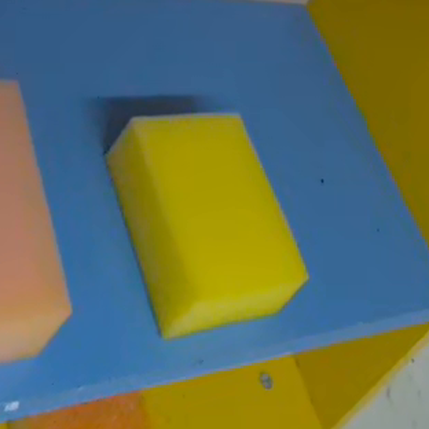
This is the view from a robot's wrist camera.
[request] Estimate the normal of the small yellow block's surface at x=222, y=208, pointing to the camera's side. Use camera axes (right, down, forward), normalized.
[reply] x=0.52, y=-0.52, z=-0.68
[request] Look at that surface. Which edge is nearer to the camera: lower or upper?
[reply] The lower edge
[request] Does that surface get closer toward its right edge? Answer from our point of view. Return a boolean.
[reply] False
